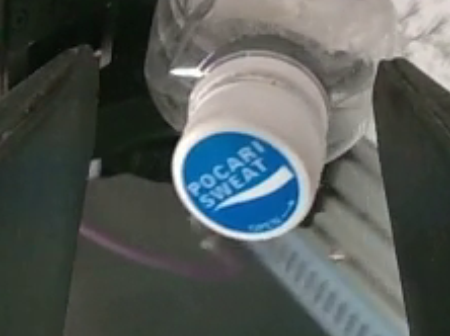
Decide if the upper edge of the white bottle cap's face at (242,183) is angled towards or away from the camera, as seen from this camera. Towards
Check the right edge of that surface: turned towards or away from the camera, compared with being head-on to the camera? Towards
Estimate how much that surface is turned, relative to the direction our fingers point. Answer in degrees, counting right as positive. -14
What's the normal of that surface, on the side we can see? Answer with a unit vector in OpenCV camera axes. [-0.24, 0.55, -0.80]
